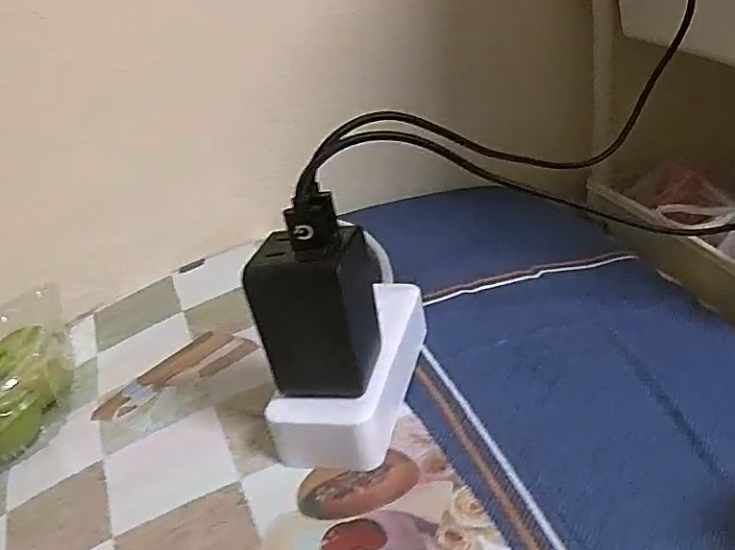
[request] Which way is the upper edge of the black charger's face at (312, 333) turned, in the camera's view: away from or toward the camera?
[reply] Toward the camera
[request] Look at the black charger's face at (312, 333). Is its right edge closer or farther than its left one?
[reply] Closer
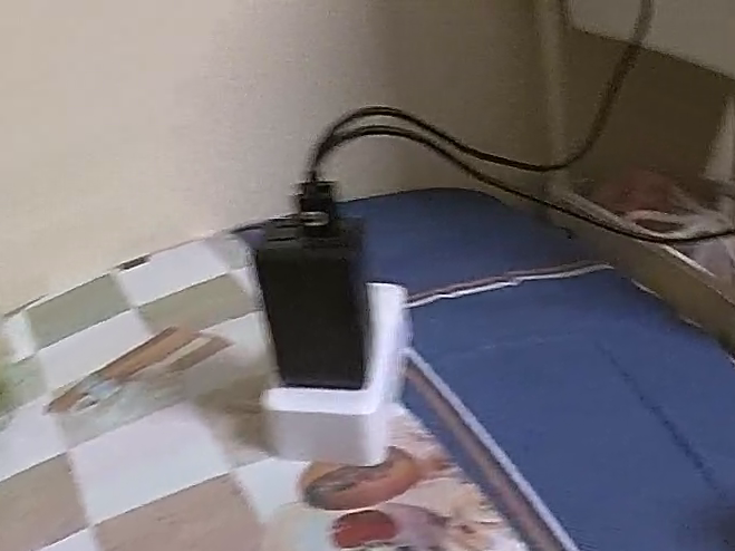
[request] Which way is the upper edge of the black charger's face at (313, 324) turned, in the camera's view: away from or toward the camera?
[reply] Toward the camera
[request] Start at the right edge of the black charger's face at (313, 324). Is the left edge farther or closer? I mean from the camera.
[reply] Farther
